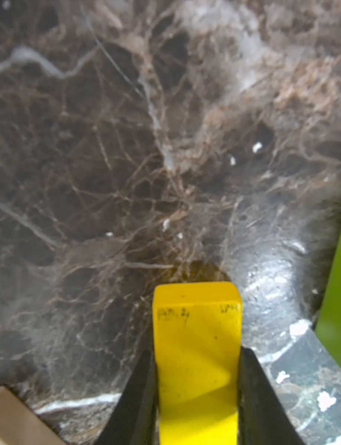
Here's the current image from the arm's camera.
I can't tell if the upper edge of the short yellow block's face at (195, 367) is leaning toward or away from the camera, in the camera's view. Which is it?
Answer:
Toward.
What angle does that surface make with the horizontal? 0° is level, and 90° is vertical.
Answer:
3 degrees.
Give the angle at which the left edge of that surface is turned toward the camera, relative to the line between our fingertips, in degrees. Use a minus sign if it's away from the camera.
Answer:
4
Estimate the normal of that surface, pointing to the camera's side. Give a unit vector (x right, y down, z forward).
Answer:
x=-0.03, y=0.20, z=-0.98
